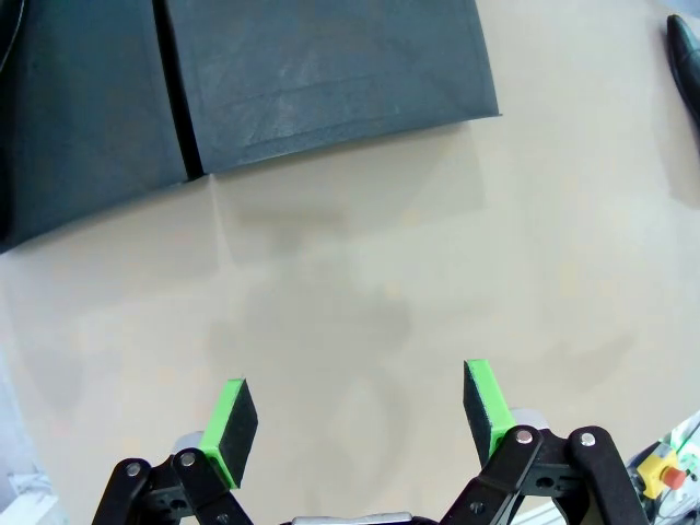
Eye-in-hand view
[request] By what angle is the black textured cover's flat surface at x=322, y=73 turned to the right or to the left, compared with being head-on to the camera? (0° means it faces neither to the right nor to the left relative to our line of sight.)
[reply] to the right by 6 degrees
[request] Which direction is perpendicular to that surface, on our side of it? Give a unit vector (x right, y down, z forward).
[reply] [0.16, 0.22, -0.96]
